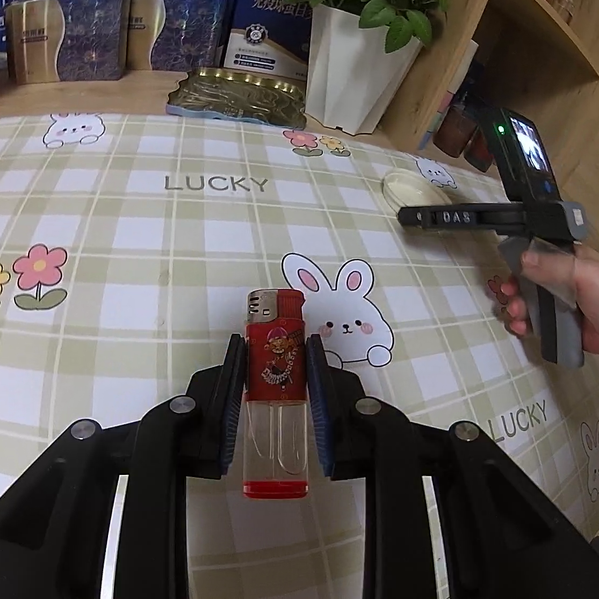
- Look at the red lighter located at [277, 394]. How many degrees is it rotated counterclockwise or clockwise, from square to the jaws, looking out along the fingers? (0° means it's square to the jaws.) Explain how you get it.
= Ends: upper [278, 289]; lower [276, 498]
Axis, lower to upper (right, down, forward): x=-0.02, y=-0.93, z=0.37
Fingers: x=-0.09, y=-0.38, z=0.92
Result: CW by 1 degree
